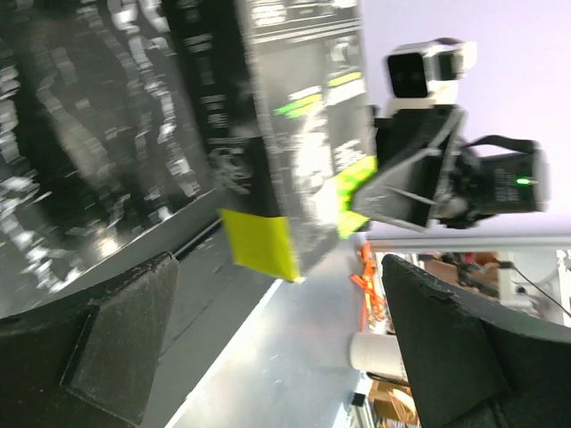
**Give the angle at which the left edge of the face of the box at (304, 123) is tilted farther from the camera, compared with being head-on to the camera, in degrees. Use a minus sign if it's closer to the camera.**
-49

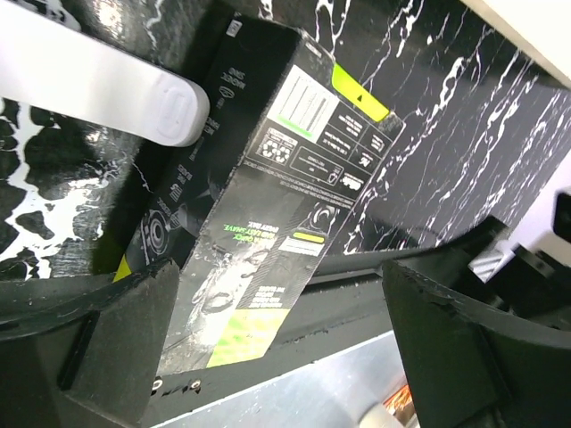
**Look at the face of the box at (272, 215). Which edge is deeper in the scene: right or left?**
the right edge

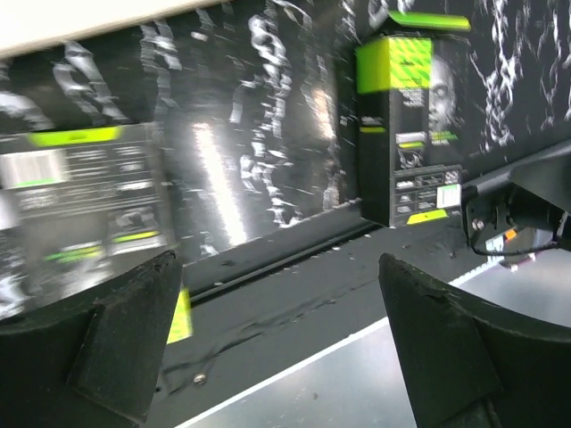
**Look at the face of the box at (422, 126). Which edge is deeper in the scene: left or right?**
the right edge

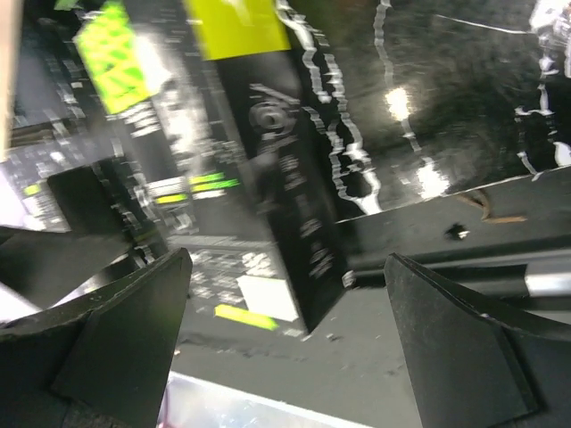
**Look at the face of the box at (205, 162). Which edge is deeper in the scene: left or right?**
the left edge

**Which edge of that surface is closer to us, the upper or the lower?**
the upper edge

